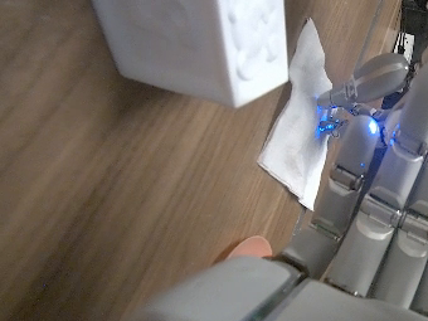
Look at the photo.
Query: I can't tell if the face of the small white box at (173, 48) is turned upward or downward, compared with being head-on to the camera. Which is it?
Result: Down.
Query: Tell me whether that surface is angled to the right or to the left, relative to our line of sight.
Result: Left.
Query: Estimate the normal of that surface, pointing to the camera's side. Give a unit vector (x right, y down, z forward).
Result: [-0.55, 0.51, -0.66]
